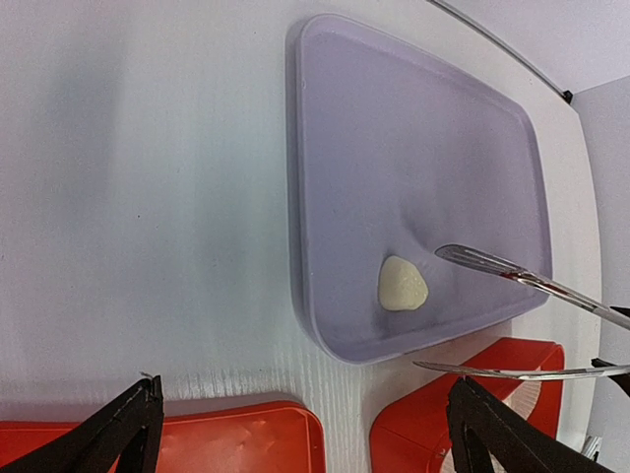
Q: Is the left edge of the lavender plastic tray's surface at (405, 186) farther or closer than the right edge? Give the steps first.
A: Normal (right, down, forward): x=0.48, y=-0.09, z=-0.87
Result: Closer.
